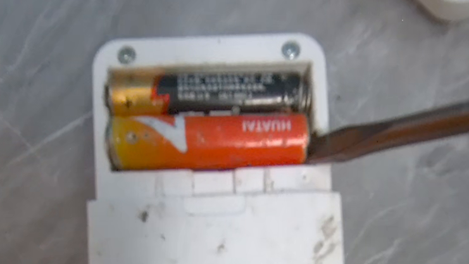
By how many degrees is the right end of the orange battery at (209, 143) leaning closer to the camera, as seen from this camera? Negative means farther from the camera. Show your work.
Ends: right (309, 137); left (107, 148)
Axis, left to right (right, down, forward): (1.00, -0.05, -0.01)
Result: 4
